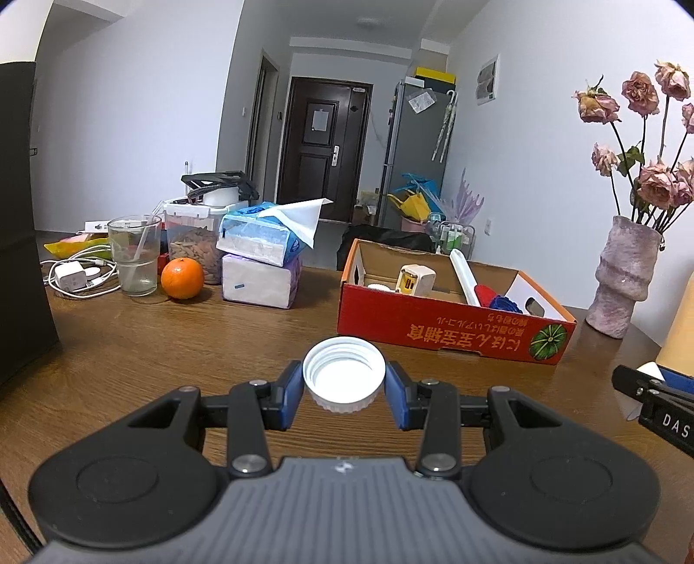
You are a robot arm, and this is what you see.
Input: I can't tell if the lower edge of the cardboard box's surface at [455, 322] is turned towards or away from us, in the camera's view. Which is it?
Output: away
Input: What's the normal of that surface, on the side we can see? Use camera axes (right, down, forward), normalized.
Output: x=-0.10, y=0.39, z=-0.91
